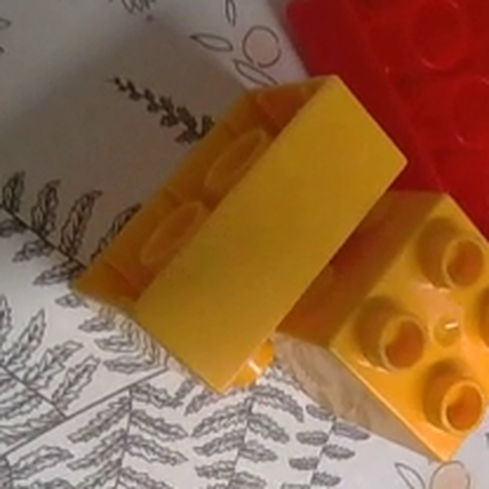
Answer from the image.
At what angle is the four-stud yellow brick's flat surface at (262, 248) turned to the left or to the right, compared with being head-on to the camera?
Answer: to the right by 23°
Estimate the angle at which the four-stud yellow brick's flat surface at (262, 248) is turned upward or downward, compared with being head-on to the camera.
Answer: downward by 3°
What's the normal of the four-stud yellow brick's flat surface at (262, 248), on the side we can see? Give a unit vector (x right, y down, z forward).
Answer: x=0.38, y=0.05, z=-0.92
